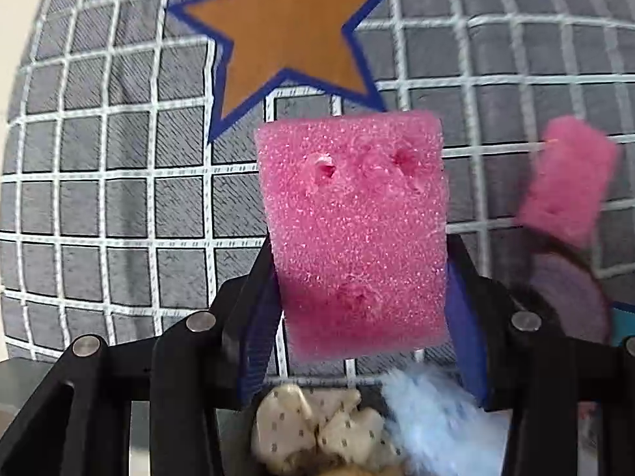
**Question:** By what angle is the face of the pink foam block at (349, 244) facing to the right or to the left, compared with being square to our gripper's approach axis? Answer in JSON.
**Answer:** {"direction": "right", "degrees": 5}

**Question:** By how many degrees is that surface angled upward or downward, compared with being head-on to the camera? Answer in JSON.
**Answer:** {"direction": "down", "degrees": 20}

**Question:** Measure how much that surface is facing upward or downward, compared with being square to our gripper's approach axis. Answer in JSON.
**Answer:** {"direction": "up", "degrees": 9}

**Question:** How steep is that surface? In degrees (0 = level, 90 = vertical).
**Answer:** 18 degrees

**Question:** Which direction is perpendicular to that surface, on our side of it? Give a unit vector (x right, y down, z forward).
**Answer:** [0.00, 0.33, -0.94]

